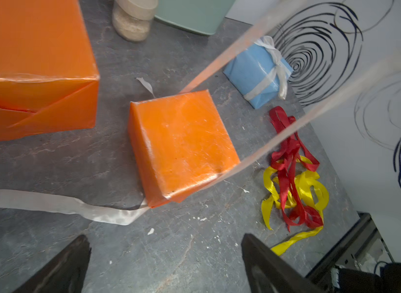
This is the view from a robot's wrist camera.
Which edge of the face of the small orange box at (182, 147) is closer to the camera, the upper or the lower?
Lower.
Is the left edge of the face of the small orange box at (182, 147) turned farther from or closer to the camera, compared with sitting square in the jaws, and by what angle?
21° closer.
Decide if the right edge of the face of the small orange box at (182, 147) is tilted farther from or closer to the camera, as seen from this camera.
Farther.
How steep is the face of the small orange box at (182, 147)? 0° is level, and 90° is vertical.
2°.
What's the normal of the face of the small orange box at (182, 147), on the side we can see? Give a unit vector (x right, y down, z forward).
x=0.53, y=-0.36, z=-0.77
